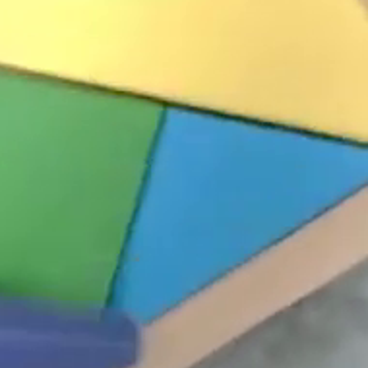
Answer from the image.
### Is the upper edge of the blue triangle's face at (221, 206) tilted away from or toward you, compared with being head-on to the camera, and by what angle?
Toward by 16°.

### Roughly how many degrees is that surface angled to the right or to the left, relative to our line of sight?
Right by 34°.

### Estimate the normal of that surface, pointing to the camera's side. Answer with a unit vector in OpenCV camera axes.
x=0.52, y=0.20, z=-0.83

